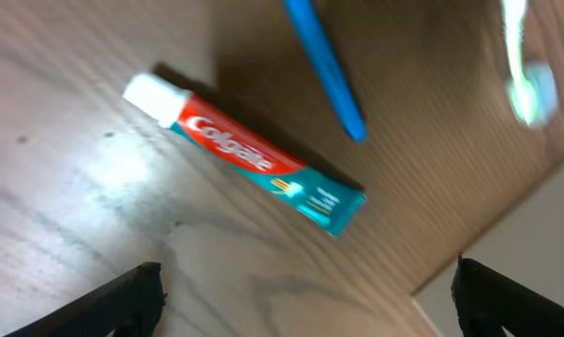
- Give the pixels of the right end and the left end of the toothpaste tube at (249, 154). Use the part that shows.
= (352, 220) and (133, 79)
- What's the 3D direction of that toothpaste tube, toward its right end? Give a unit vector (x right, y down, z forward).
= (0.77, 0.51, 0.38)
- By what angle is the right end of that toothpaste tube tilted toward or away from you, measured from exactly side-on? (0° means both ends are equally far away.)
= Away by 19 deg.
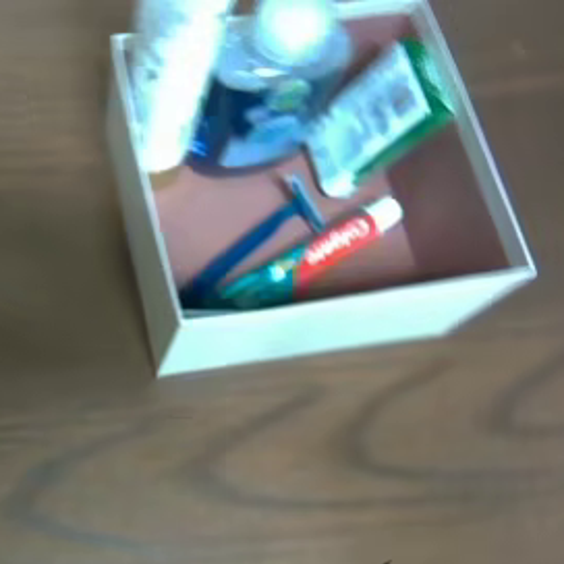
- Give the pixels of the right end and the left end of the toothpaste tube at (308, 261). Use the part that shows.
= (400, 205) and (225, 311)
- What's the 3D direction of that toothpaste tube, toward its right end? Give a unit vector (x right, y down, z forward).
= (0.78, -0.49, 0.39)
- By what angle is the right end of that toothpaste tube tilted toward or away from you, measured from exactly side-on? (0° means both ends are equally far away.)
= Away by 26 deg.
